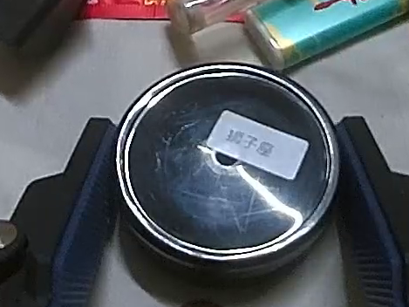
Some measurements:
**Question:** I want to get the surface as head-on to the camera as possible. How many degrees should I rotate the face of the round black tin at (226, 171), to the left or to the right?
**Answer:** Turn it right by 1 degree.

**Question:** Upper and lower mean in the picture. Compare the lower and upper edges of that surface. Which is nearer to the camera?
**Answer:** Lower.

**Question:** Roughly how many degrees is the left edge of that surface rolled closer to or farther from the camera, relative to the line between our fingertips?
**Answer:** Farther by 2 degrees.

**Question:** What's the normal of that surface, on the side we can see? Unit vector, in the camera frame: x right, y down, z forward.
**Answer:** [-0.05, -0.37, -0.93]

